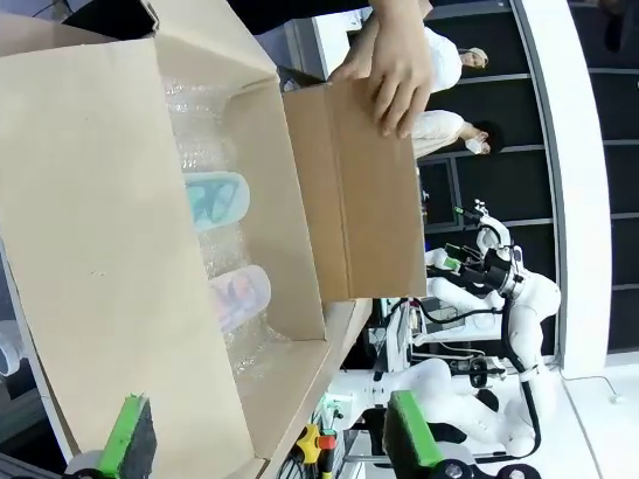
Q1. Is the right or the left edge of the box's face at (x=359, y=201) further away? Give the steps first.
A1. Normal (right, down, forward): [-0.27, 0.15, -0.95]
Result: left

